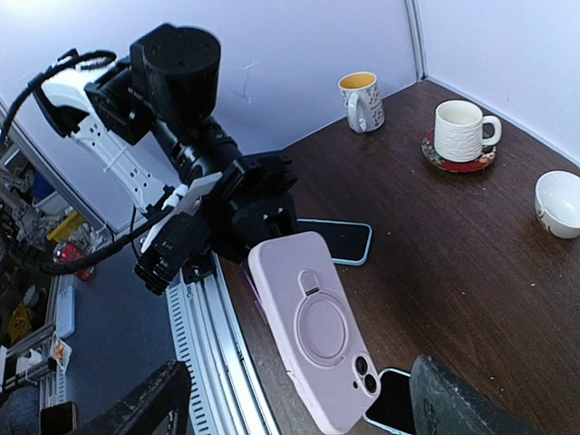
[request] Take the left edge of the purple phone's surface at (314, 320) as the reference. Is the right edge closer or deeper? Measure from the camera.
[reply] Deeper.
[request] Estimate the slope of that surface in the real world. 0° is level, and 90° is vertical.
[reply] 58 degrees.
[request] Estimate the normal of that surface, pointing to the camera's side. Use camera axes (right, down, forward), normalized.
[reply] (0.62, -0.41, -0.66)
